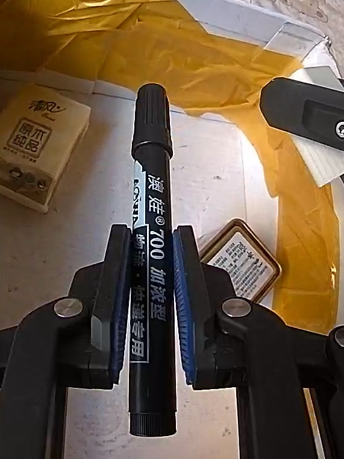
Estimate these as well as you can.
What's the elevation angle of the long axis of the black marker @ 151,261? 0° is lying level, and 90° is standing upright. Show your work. Ends: lower 151,436; upper 152,84
Axis, upper to lower (right, down, forward): (0.03, 0.91, -0.42)
Up: (0.32, -0.22, -0.92)
Result: 11 deg
